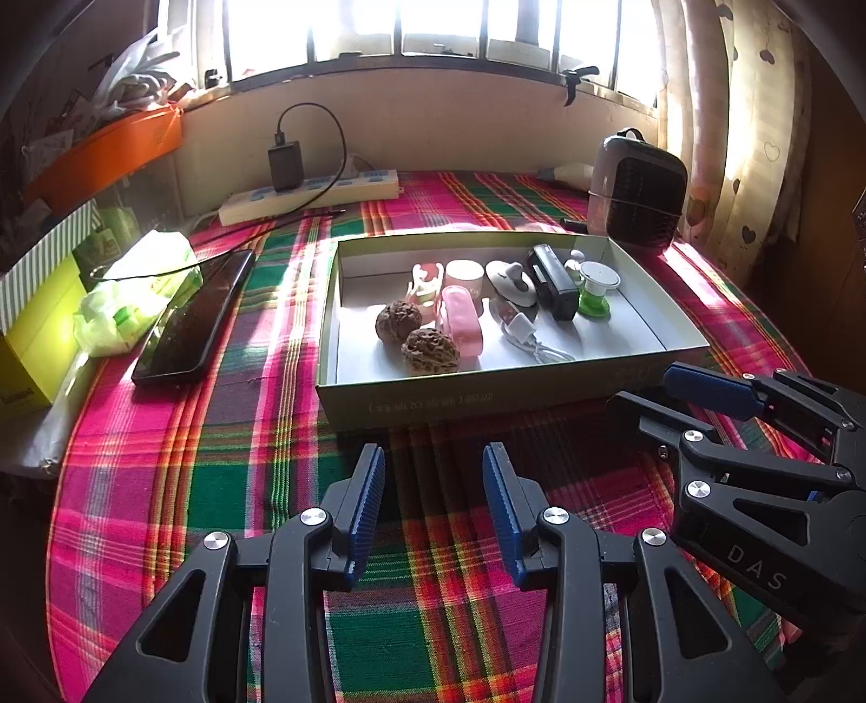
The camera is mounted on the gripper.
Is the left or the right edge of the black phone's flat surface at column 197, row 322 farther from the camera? Left.
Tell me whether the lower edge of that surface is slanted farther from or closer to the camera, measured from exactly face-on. Closer.
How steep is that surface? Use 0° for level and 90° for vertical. 11 deg.
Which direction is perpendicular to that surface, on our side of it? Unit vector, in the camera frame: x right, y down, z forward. (-0.15, -0.66, -0.74)
